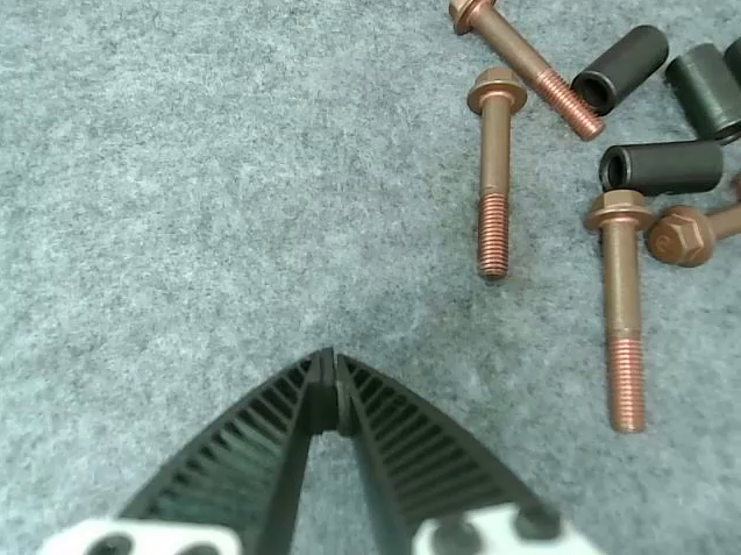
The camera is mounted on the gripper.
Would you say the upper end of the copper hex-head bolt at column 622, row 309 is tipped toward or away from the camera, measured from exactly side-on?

Away.

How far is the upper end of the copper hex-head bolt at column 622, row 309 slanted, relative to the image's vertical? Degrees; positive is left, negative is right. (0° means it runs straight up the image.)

3

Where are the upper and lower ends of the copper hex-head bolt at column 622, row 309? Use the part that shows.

column 617, row 190 and column 629, row 432

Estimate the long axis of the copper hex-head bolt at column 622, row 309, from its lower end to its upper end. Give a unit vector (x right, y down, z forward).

[0.08, -0.96, 0.27]

